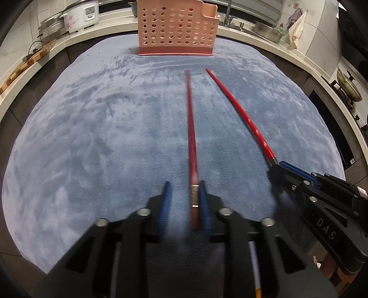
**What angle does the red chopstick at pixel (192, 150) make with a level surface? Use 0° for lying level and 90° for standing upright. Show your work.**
Ends: lower (195, 230); upper (187, 70)
Axis, upper to lower (right, down, forward): [0.01, 0.86, -0.51]
Up: [0.10, -0.51, -0.85]
Result: 0°.

